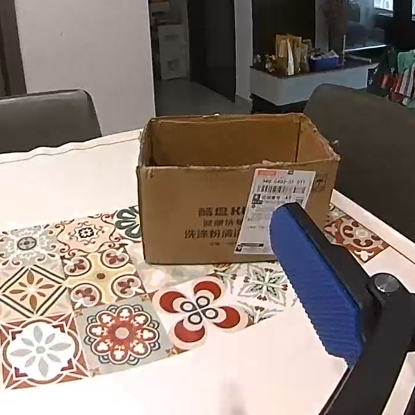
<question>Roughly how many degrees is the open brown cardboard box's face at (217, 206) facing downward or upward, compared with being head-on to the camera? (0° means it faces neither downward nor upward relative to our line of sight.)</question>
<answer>down by 37°</answer>
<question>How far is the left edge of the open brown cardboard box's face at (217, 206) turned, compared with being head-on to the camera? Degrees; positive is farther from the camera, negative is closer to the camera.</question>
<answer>-6</answer>
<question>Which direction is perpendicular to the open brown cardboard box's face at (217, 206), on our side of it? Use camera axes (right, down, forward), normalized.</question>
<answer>(0.06, 0.60, -0.80)</answer>
